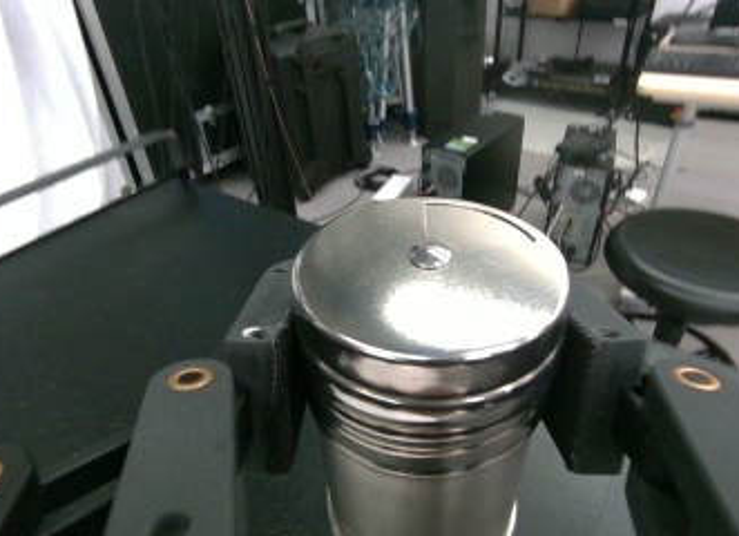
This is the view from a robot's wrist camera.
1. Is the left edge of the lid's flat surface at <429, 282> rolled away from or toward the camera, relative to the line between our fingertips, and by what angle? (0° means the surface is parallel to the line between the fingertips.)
2 deg away from the camera
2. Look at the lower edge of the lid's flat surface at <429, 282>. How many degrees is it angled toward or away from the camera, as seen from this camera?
52 deg toward the camera
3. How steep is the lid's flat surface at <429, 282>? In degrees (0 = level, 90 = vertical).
1 deg
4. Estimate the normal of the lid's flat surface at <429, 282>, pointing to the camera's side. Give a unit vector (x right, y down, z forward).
x=-0.03, y=-0.80, z=-0.59
